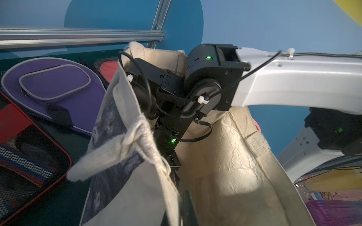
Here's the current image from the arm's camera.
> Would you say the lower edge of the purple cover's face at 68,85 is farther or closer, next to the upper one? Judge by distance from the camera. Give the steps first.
Normal (right, down, forward): x=0.55, y=-0.52, z=-0.65
Result: closer
